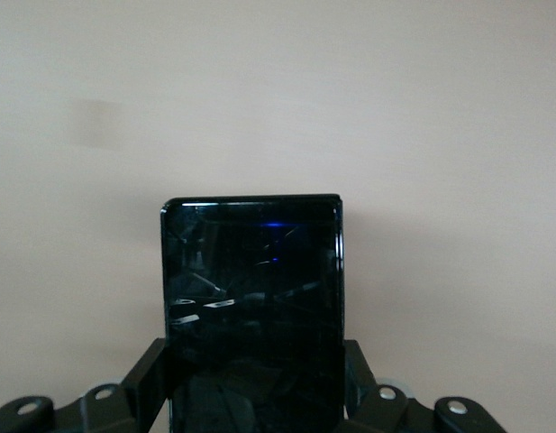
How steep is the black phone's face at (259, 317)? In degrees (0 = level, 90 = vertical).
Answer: 5 degrees.
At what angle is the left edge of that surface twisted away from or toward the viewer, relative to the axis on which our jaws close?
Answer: Away from the viewer by 4 degrees.
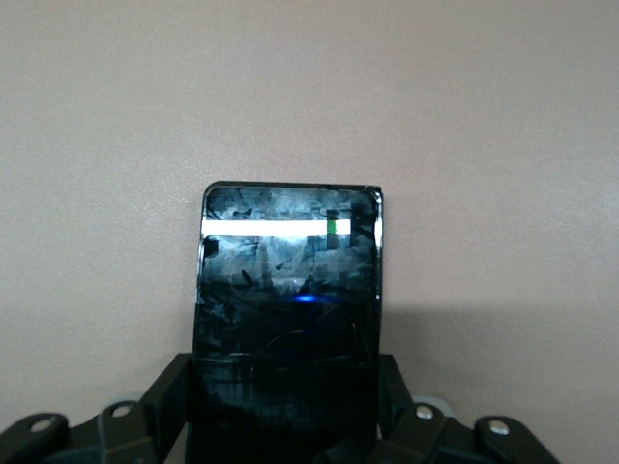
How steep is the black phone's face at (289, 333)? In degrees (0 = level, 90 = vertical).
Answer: 1 degree.
